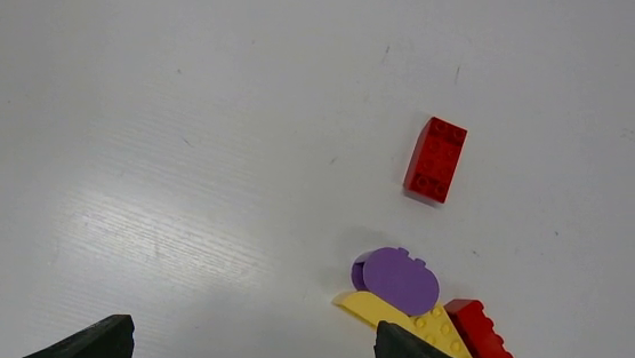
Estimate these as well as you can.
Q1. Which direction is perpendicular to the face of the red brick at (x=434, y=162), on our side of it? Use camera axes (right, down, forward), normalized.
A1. x=0.17, y=-0.22, z=-0.96

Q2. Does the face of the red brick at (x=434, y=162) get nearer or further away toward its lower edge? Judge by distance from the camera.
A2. Nearer

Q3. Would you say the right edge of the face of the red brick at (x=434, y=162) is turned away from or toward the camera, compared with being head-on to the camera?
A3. Away from the camera

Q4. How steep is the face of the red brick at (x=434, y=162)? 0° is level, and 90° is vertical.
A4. 3 degrees

